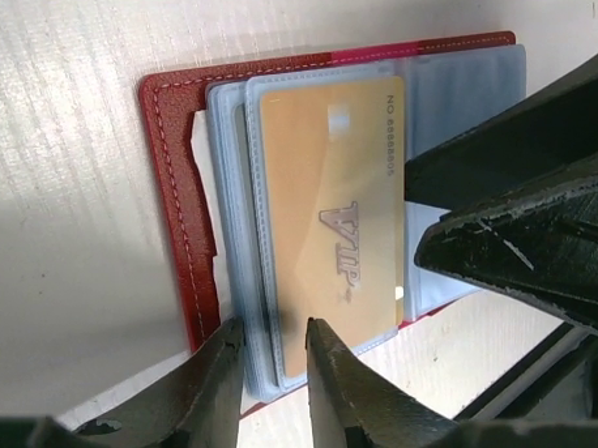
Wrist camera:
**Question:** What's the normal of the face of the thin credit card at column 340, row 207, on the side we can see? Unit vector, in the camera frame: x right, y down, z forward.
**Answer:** (0.61, 0.18, -0.78)

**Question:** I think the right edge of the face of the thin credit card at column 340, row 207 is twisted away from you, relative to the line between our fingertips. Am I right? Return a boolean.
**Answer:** True

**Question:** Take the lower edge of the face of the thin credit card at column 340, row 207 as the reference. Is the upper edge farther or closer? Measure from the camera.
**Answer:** Closer

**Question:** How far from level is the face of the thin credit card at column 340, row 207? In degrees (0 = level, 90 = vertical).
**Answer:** 2°

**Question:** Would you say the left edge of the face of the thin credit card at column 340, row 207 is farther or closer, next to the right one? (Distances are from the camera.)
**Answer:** Closer

